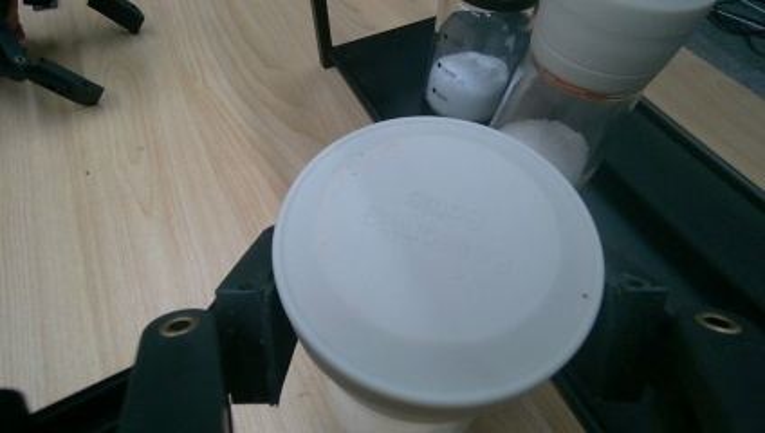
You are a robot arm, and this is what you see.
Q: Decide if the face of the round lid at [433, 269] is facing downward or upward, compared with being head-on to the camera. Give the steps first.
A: Normal (right, down, forward): x=0.01, y=-0.52, z=-0.85
Result: upward
